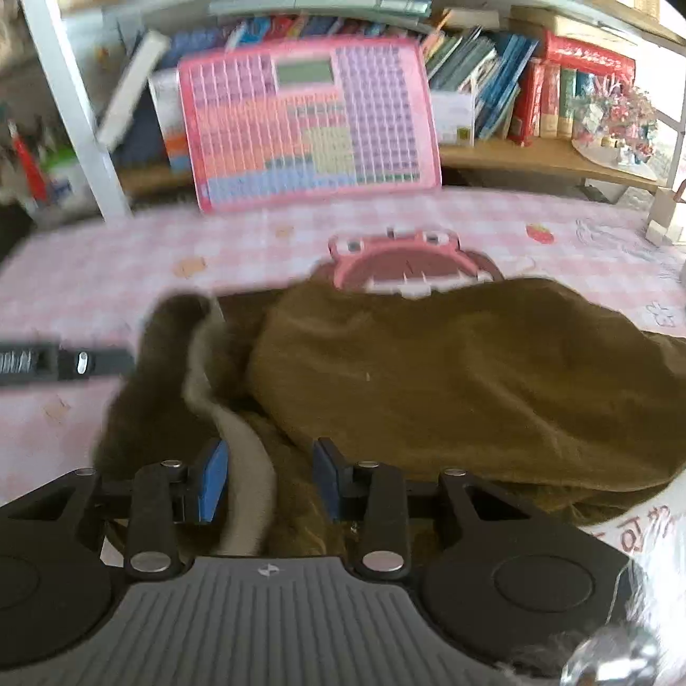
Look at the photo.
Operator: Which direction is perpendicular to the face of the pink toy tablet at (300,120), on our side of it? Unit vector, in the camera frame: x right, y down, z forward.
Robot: [0.13, 0.36, -0.93]
